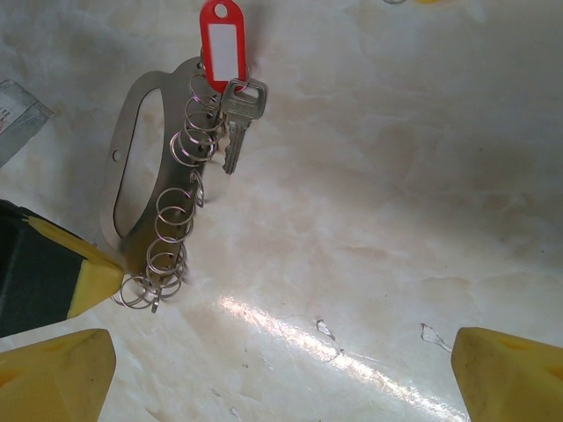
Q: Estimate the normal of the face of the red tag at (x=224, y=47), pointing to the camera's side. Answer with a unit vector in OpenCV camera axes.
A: [-0.01, 0.69, -0.72]
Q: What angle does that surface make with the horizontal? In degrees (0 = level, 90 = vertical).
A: 48 degrees
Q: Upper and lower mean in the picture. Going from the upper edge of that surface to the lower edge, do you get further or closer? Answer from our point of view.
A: further
